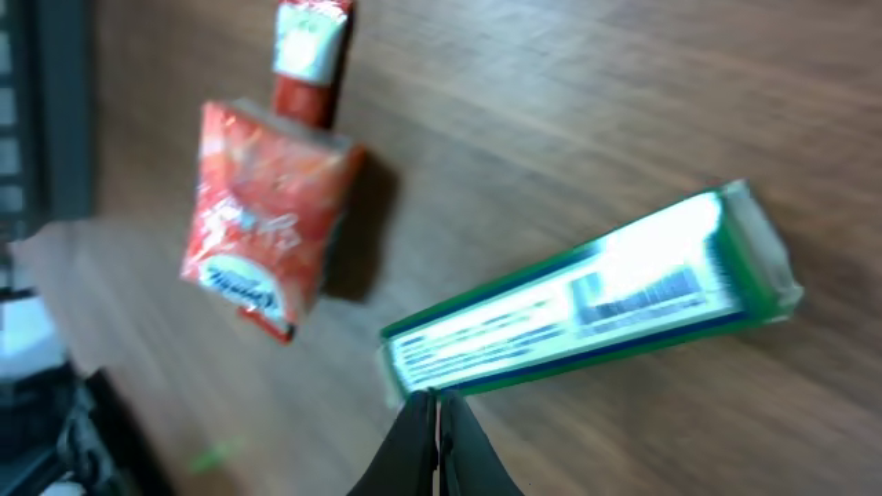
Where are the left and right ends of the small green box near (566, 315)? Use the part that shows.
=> (384, 372) and (783, 246)
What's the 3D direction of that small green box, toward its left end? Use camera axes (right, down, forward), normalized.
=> x=-0.70, y=0.37, z=0.62
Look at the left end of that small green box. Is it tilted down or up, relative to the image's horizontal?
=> Down.
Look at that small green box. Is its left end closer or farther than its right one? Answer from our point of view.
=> Farther.
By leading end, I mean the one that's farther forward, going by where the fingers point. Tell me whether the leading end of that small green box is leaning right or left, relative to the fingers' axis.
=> Left.
